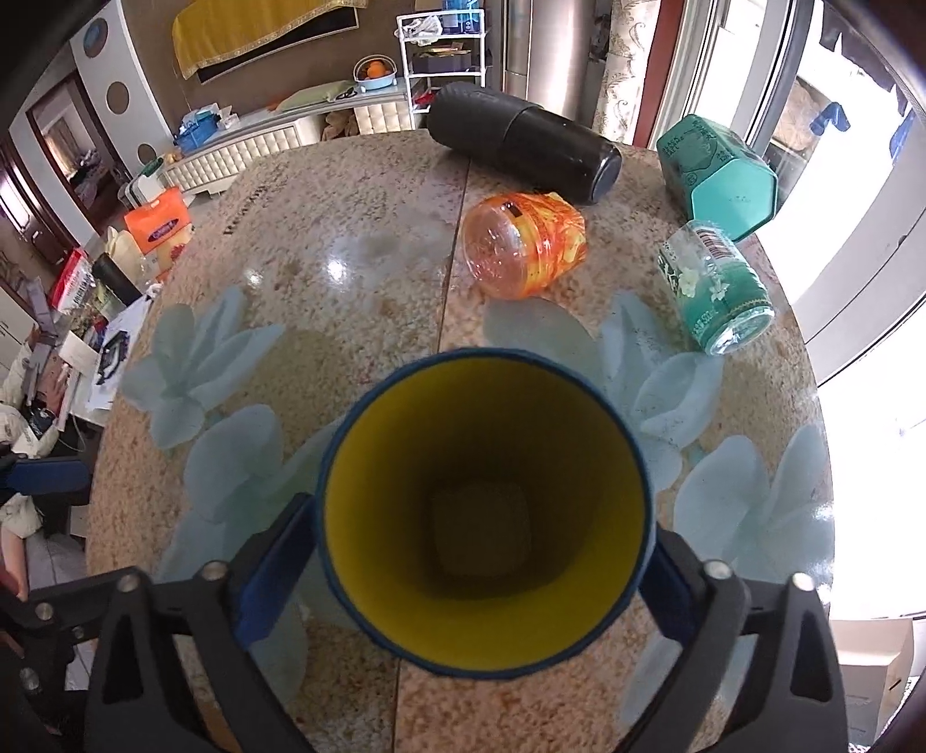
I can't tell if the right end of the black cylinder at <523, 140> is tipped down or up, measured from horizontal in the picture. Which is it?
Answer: Down
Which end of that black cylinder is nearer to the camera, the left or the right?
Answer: Right
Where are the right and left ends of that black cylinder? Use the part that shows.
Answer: <611, 187> and <430, 105>
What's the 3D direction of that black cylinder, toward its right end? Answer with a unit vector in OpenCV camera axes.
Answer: x=0.77, y=0.61, z=-0.21
